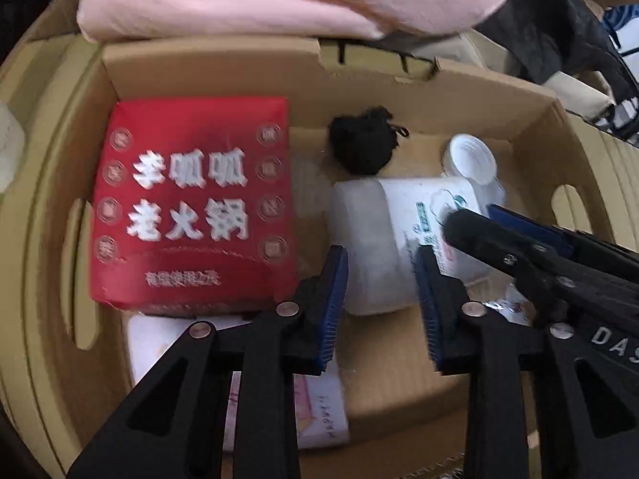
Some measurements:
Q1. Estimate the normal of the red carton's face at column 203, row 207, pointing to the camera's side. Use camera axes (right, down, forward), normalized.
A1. (0.15, -0.22, -0.96)

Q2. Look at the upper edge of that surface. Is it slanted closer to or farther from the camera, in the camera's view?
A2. farther from the camera

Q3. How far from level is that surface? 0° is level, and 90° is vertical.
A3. 1°

